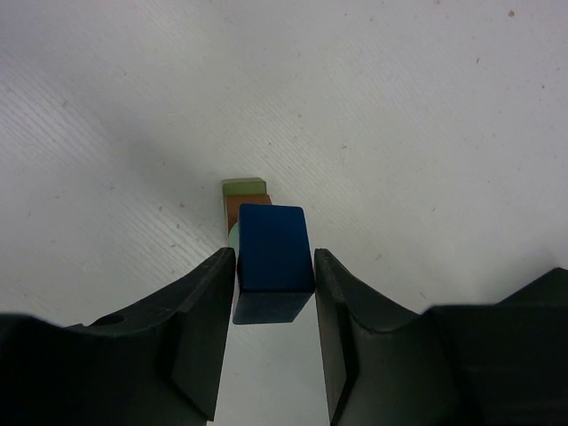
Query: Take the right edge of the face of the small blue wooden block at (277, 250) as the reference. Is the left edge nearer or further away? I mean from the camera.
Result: nearer
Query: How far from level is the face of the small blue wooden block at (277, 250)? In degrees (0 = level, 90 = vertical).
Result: 46 degrees
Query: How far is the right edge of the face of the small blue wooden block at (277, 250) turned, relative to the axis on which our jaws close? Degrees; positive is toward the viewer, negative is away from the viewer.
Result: -9
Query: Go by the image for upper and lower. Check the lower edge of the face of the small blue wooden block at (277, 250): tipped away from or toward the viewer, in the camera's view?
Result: toward
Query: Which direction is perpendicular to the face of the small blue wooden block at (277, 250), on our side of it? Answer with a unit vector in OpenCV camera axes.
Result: x=0.17, y=-0.57, z=-0.80
